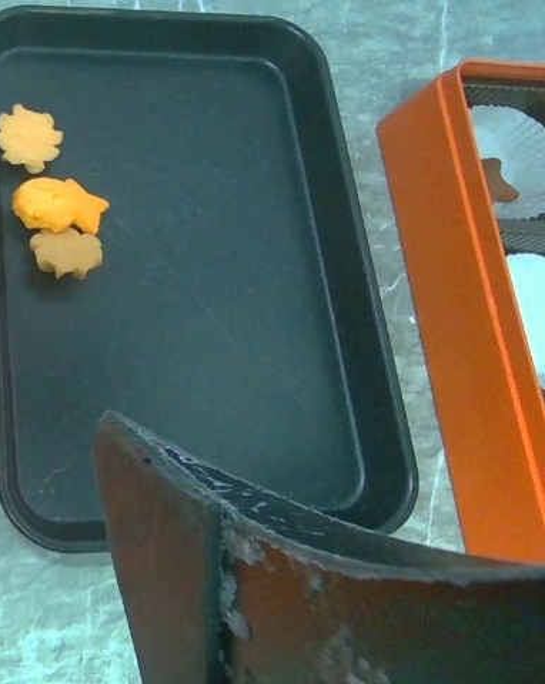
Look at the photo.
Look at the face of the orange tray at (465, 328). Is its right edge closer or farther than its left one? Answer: Closer.
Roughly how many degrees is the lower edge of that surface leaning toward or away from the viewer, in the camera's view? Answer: Toward the viewer by 1°.
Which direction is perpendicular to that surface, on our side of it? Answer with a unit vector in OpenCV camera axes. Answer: [-0.86, -0.01, -0.52]
